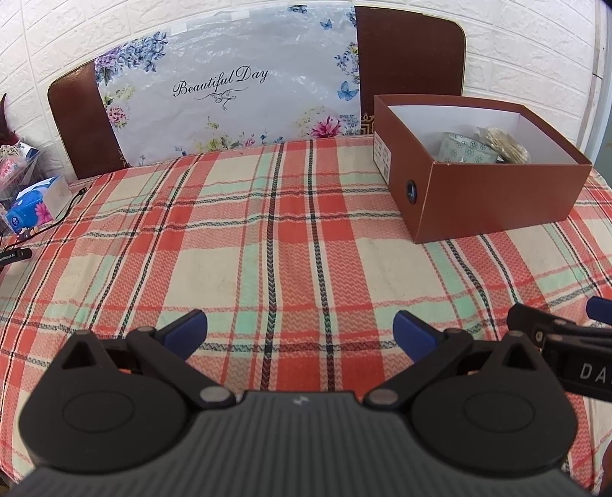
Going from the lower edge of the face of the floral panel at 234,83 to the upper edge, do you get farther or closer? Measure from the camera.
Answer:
closer
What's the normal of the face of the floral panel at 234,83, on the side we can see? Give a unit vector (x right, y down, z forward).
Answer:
(0.05, 0.68, -0.73)
